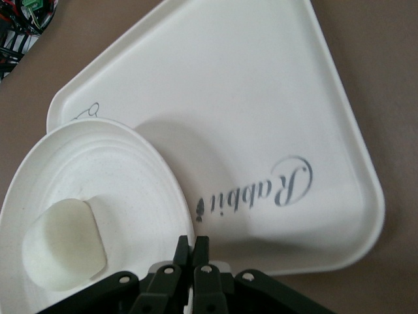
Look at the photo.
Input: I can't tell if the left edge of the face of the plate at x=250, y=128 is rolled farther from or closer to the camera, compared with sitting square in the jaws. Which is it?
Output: farther
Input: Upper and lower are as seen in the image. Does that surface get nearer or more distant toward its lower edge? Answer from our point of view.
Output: nearer
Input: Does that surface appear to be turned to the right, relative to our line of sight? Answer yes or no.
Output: no
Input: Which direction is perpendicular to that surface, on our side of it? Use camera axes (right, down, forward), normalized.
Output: x=-0.53, y=-0.12, z=-0.84
